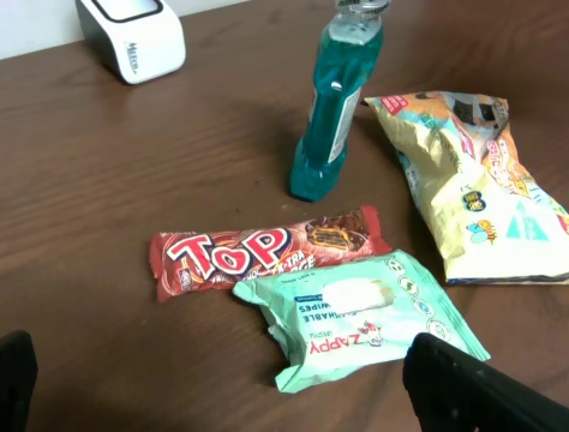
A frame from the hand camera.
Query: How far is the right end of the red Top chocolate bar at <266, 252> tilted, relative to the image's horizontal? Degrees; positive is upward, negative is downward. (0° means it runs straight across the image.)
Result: 10
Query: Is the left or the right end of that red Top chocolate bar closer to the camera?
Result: the left end
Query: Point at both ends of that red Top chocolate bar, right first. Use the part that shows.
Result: <386, 230> and <152, 273>
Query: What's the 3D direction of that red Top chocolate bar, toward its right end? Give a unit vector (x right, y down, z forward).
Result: [0.94, -0.16, 0.32]
